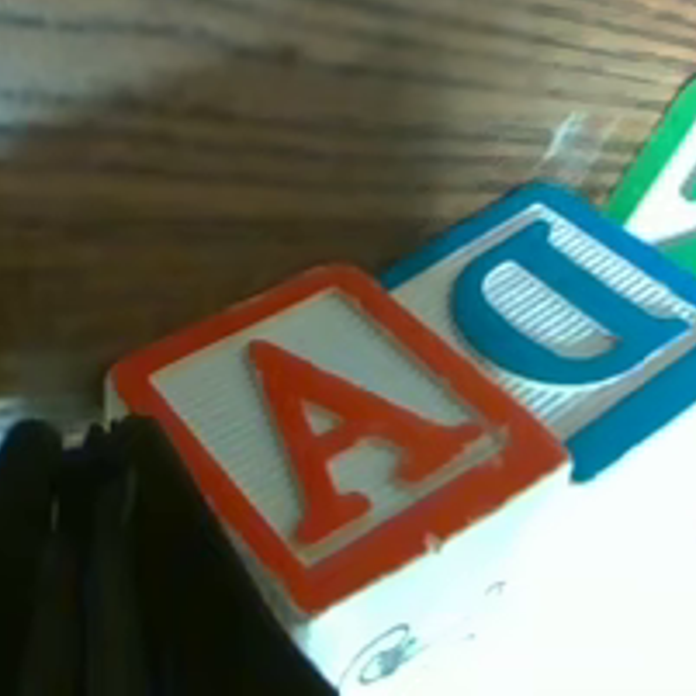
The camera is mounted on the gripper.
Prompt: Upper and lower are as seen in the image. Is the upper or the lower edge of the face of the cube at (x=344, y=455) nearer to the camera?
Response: Lower.

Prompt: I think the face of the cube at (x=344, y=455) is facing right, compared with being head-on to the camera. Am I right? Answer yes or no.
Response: Yes.

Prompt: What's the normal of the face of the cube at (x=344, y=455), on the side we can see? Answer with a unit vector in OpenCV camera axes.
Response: (0.16, -0.64, -0.75)

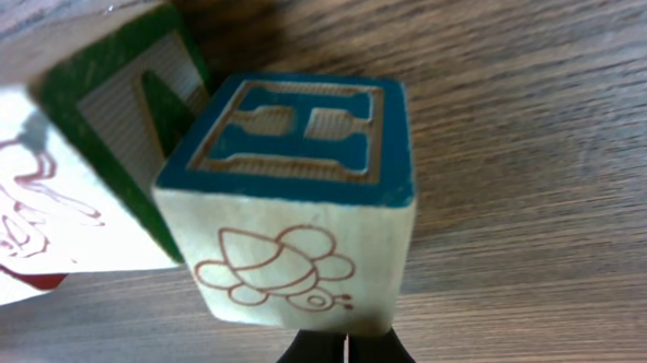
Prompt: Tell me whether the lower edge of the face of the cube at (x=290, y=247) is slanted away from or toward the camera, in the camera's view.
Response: Away.

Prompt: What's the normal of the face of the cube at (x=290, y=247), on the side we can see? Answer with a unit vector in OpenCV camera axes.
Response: (-0.12, 0.68, -0.73)

